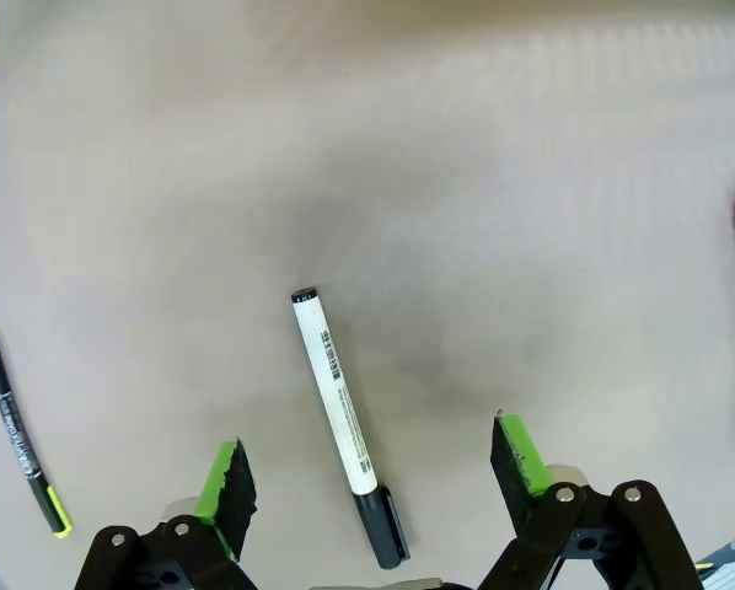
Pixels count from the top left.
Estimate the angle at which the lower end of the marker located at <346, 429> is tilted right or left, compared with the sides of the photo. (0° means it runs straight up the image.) 19 deg right
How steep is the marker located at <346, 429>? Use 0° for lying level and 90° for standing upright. 3 deg
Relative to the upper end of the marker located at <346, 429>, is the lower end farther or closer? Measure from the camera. farther
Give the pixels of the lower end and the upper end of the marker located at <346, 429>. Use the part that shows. <394, 567> and <301, 289>
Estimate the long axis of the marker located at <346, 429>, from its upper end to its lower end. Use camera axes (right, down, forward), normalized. (0.28, 0.95, 0.15)
